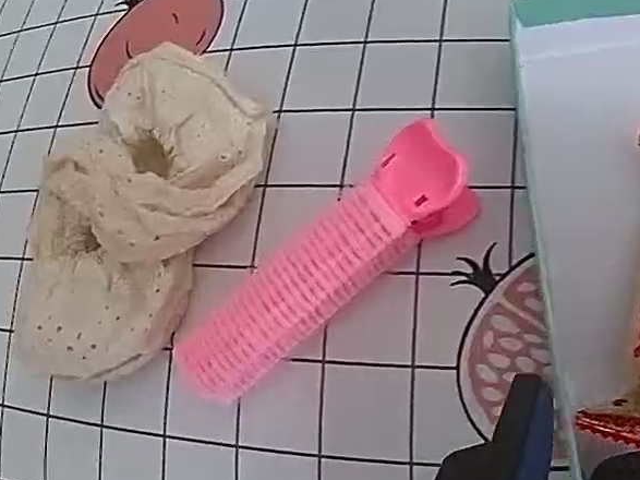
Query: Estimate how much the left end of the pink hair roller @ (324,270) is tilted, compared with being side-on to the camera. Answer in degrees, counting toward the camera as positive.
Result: -7
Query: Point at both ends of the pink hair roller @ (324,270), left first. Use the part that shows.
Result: (193,391) and (461,154)
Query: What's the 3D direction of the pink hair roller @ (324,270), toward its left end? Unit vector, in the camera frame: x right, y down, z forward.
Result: [-0.77, 0.64, 0.08]
